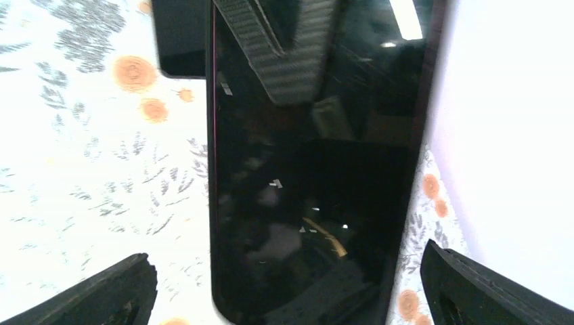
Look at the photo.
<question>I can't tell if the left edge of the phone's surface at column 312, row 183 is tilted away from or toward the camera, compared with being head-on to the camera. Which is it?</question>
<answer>away</answer>
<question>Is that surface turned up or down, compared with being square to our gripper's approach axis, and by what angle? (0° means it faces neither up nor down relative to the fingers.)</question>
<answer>up by 9 degrees</answer>
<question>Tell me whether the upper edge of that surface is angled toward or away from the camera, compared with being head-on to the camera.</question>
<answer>toward</answer>
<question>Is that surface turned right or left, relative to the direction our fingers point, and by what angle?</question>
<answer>left by 18 degrees</answer>
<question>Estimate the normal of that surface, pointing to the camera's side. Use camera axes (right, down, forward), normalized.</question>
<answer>[-0.34, 0.27, -0.90]</answer>
